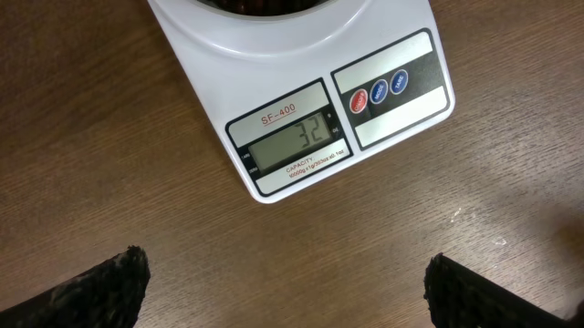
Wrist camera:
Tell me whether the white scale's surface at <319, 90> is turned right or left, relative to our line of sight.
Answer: Right
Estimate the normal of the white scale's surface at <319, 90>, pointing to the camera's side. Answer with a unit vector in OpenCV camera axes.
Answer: [0.13, 0.27, -0.95]
